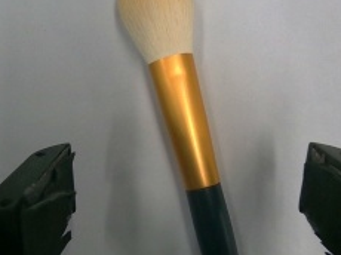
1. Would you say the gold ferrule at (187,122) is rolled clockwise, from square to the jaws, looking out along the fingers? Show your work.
Ends: upper (169,56); lower (204,187)
Axis, lower to upper (right, down, forward): [-0.25, -0.97, 0.07]
Fingers: [-0.04, -0.24, 0.97]
Result: No
